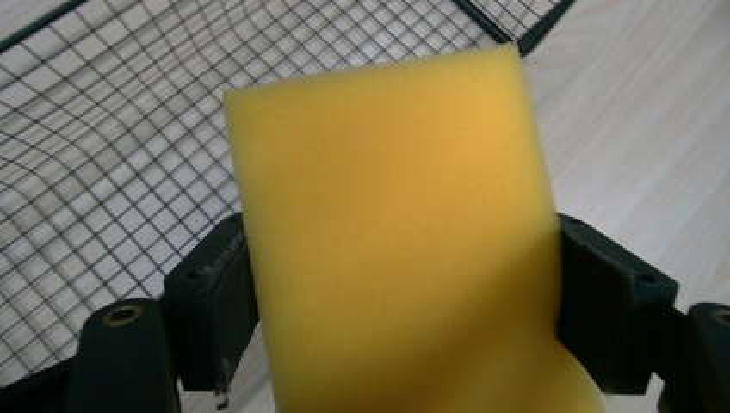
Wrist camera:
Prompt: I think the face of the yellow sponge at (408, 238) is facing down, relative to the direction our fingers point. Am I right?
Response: no

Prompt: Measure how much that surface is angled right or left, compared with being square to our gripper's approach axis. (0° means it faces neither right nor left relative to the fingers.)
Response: right by 5°

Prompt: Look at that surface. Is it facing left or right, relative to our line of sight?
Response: right

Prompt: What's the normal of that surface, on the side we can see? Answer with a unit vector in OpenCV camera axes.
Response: x=0.08, y=-0.06, z=-0.99

